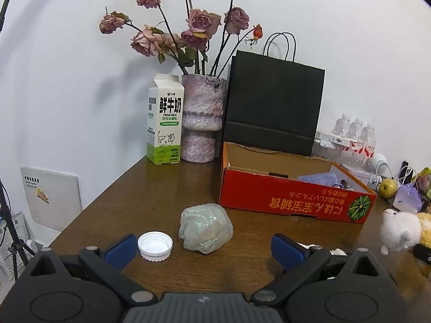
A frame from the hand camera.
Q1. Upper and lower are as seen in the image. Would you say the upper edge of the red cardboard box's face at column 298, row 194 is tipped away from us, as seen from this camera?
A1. no

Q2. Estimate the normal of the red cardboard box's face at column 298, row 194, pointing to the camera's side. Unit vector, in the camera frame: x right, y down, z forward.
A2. x=-0.05, y=0.33, z=-0.94

